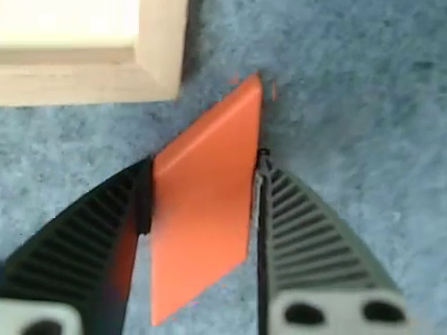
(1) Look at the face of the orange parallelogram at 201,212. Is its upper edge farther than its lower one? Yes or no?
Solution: No.
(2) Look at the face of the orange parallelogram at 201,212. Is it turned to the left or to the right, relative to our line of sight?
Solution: Right.
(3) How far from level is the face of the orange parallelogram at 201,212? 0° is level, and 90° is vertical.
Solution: 4°.
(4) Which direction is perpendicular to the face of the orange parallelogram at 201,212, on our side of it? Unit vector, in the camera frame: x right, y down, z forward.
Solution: (0.21, 0.57, -0.79)
